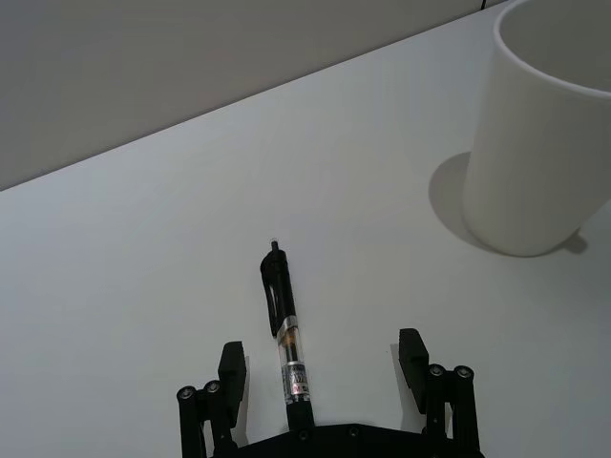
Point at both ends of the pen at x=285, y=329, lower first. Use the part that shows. x=303, y=429 and x=269, y=241
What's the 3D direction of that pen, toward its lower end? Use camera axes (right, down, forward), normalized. [0.20, 0.77, -0.60]
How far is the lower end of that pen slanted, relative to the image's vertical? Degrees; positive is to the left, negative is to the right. -10
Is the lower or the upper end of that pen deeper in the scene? Upper
